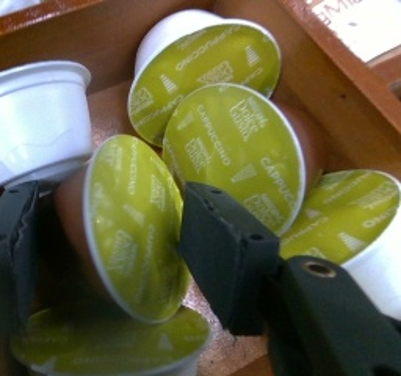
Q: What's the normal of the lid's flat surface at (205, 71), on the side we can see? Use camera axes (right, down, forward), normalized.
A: (0.32, 0.74, -0.60)
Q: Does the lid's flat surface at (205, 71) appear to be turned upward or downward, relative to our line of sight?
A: downward
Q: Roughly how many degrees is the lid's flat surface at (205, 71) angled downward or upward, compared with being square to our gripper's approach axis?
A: downward by 30 deg
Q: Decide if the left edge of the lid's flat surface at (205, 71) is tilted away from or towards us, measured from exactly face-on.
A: towards us
